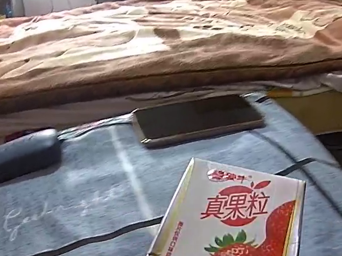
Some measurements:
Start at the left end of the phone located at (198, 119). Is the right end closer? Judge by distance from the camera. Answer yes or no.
No.
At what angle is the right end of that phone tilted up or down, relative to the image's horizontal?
Up by 9°.
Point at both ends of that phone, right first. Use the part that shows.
(262, 109) and (134, 131)
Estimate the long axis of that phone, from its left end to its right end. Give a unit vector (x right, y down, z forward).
(0.96, -0.17, 0.23)
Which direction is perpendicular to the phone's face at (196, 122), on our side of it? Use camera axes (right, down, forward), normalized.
(-0.02, -0.83, -0.56)
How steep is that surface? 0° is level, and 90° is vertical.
4°.
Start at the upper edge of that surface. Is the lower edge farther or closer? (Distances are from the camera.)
Closer.
